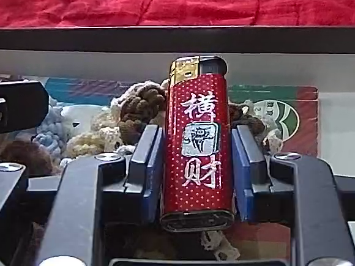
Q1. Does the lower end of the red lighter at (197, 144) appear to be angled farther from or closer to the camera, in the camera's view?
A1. Closer to the camera

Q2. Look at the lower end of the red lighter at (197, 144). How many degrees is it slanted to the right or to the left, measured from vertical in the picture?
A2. 2 degrees to the right

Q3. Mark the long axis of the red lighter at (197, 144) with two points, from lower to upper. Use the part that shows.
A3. (200, 231) and (195, 56)

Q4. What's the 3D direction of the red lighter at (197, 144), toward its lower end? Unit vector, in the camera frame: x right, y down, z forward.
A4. x=-0.01, y=0.75, z=-0.66

